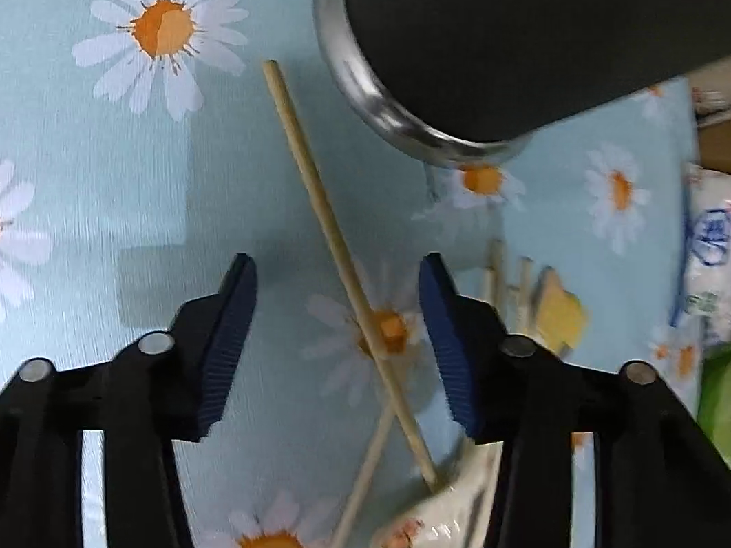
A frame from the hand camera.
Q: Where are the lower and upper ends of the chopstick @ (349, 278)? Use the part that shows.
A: (436, 489) and (268, 60)
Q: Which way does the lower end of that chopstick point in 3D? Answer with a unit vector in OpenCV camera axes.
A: [0.35, 0.91, 0.22]
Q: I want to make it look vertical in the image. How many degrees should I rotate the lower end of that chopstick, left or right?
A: Turn it left by 21°
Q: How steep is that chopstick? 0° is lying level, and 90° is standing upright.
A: 1°
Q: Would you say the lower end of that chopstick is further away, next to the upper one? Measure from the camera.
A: Yes
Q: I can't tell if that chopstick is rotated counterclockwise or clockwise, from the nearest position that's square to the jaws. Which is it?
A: Counterclockwise
